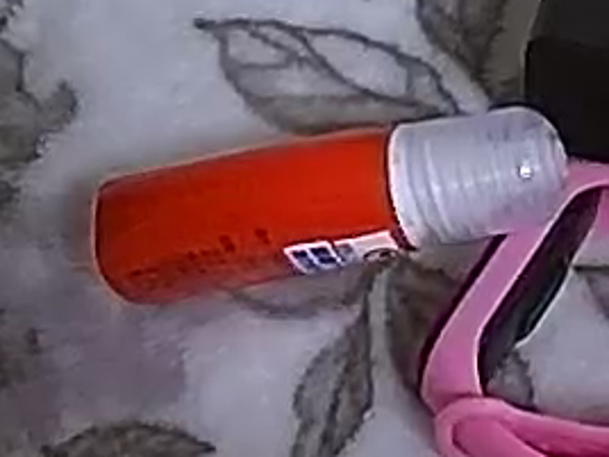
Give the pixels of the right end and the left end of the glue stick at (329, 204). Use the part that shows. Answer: (567, 156) and (93, 257)
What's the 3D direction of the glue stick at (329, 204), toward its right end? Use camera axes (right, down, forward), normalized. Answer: (0.94, -0.20, -0.29)
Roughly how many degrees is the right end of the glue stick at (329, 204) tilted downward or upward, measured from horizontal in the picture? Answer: 12 degrees upward
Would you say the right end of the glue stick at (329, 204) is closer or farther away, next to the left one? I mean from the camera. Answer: closer
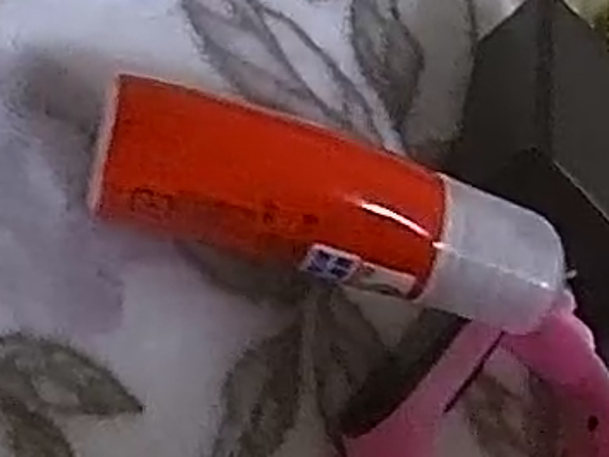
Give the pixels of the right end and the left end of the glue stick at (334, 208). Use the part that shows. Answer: (563, 294) and (96, 139)
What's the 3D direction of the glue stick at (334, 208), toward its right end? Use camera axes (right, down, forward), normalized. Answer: (0.93, 0.25, 0.26)
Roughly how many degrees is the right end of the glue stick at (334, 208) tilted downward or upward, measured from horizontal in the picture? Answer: 18 degrees downward
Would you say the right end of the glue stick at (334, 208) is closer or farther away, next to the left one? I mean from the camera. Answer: farther away
